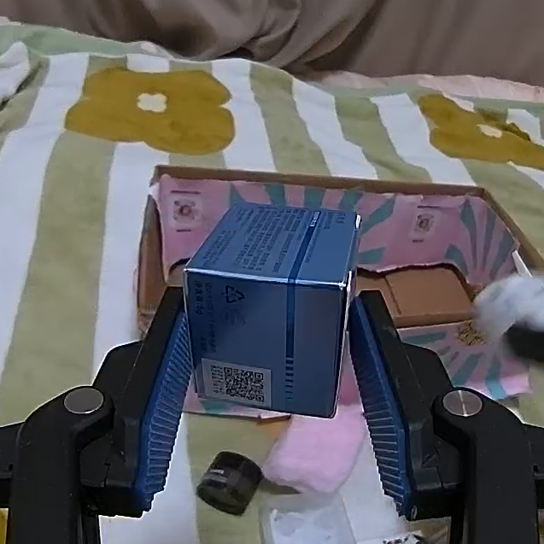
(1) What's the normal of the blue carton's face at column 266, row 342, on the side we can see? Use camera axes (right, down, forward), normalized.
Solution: x=-0.18, y=0.46, z=-0.87
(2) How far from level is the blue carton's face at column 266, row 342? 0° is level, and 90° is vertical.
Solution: 78 degrees
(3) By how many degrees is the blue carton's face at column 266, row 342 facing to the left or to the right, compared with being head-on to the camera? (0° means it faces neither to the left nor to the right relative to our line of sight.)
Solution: 14 degrees to the left
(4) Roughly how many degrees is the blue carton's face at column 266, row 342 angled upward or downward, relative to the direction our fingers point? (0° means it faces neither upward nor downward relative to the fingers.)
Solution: 2 degrees downward
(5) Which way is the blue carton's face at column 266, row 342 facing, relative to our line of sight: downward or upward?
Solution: downward
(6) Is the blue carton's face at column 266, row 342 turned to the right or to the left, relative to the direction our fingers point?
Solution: to the left
